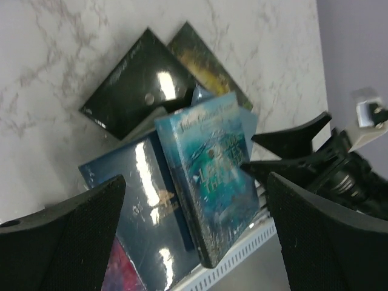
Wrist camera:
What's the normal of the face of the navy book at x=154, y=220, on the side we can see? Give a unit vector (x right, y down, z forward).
[0.50, 0.05, -0.87]
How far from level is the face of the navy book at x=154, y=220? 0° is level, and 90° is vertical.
6 degrees.
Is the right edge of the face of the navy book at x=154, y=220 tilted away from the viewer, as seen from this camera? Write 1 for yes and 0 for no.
1
